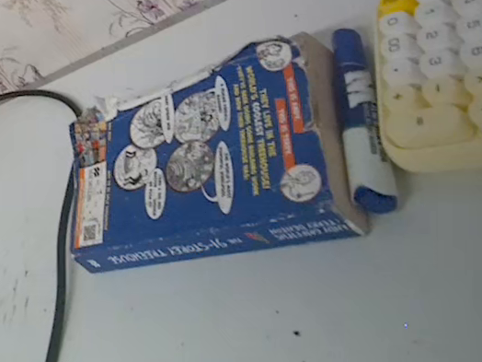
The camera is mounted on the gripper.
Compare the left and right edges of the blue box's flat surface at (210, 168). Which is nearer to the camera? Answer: the right edge
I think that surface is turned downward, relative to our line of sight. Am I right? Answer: no
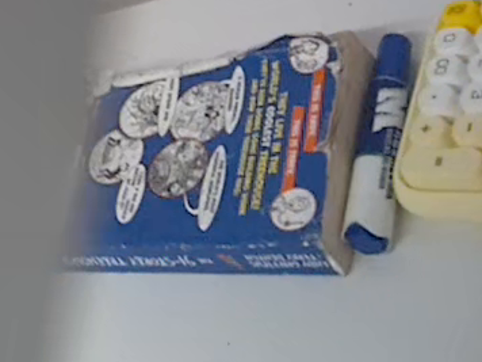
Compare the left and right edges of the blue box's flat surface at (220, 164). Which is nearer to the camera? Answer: the right edge
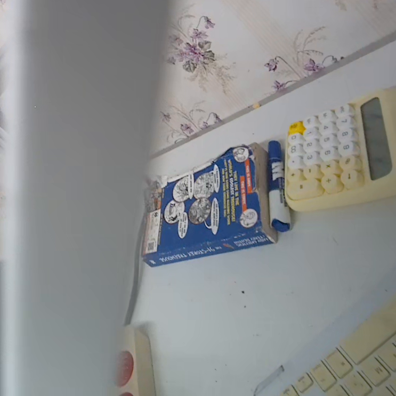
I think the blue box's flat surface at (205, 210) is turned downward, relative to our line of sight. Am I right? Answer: no
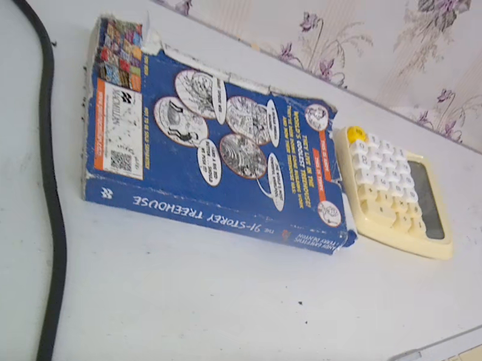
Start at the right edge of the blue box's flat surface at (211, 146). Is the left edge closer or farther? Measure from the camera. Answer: closer
